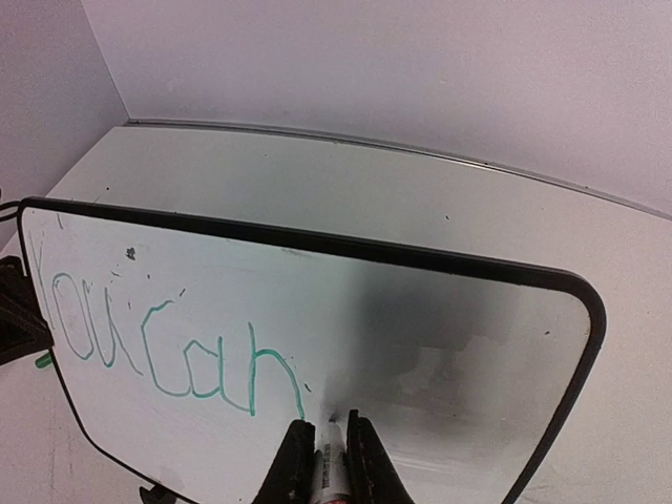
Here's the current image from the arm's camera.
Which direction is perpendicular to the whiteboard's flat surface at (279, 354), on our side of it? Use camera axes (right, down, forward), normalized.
x=-0.29, y=0.30, z=-0.91
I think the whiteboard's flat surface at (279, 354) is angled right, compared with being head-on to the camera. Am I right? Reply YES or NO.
NO
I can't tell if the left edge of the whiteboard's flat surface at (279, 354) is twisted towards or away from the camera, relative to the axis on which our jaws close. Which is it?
Away
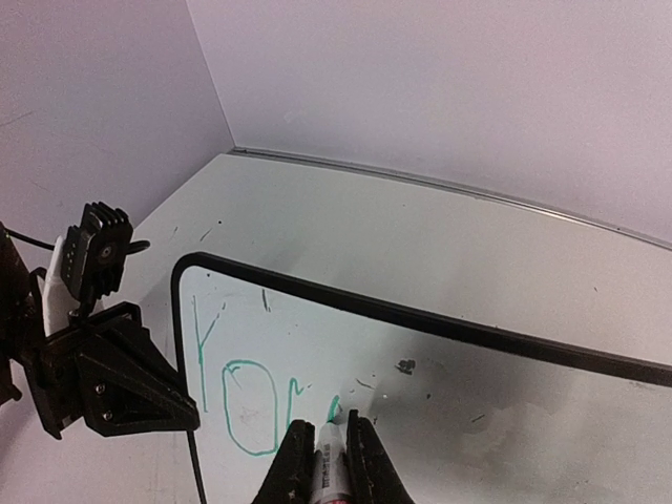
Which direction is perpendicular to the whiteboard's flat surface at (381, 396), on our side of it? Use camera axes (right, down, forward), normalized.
x=-0.46, y=0.18, z=-0.87
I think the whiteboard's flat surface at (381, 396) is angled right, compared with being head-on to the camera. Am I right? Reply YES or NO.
NO
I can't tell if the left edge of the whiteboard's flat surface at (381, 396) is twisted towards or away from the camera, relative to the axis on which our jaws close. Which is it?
Away
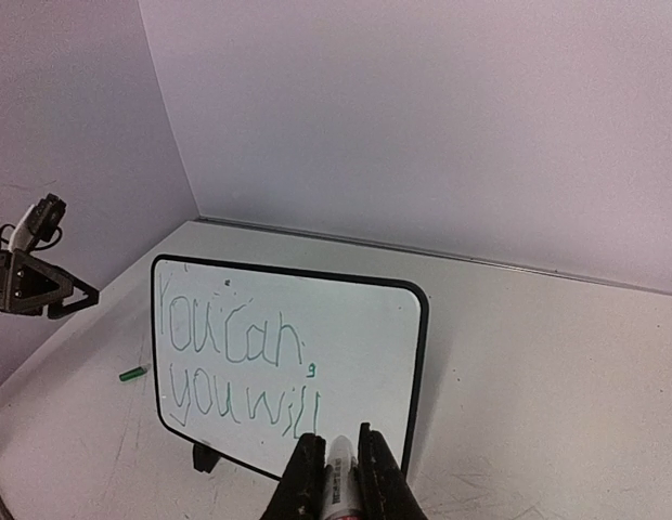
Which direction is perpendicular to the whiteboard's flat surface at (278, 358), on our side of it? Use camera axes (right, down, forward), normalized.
x=-0.42, y=0.02, z=-0.91
